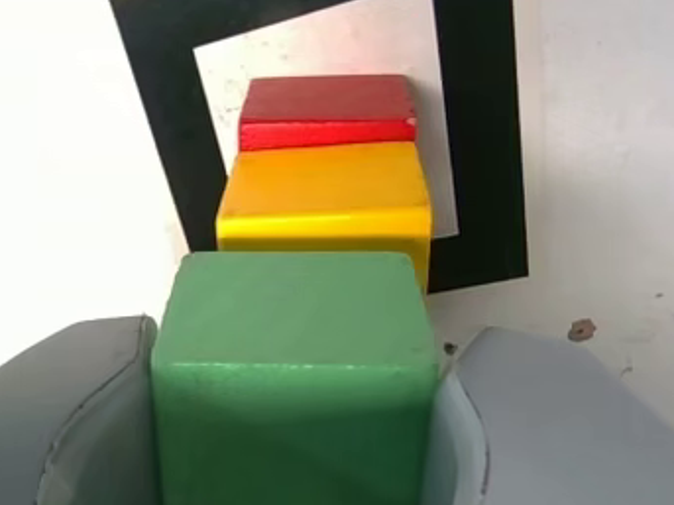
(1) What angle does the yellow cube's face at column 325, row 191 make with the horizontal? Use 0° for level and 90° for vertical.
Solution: 89°.
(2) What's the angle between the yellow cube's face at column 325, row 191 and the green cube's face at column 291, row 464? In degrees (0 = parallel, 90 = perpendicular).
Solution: 80°.
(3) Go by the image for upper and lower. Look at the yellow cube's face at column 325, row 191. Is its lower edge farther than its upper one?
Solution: Nope.
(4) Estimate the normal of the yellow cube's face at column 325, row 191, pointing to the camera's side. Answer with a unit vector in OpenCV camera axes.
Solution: (-0.02, -0.90, -0.43)
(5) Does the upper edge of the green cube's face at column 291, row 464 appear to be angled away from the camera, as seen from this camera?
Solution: Nope.
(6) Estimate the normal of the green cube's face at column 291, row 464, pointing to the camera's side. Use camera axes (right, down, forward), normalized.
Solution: (0.02, 0.26, -0.97)
